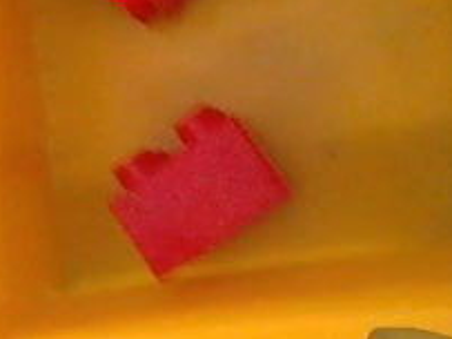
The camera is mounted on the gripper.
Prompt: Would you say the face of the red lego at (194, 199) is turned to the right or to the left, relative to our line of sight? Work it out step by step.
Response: Normal (right, down, forward): (-0.13, 0.00, -0.99)
Result: Left

